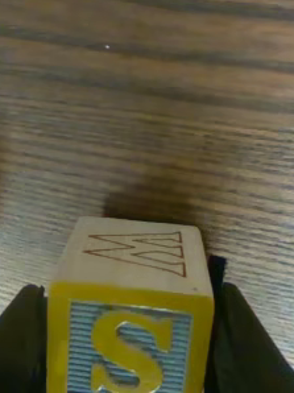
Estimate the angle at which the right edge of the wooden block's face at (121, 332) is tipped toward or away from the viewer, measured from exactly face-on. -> 4° toward
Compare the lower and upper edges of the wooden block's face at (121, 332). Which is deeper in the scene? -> lower
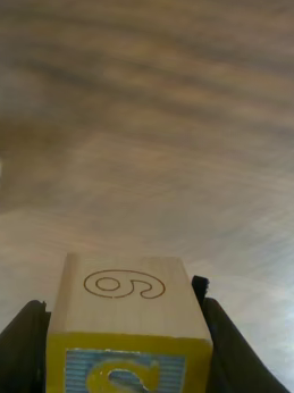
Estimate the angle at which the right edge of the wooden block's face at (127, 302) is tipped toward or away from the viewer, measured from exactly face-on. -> 6° away
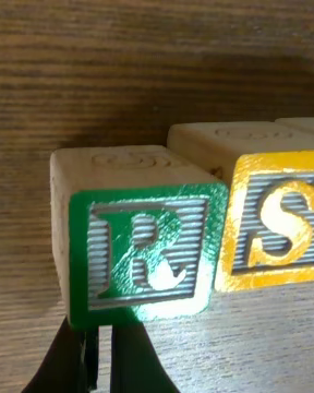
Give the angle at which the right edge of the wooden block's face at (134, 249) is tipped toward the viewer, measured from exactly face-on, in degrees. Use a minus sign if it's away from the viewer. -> -17
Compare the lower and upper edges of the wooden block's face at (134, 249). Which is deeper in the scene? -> lower
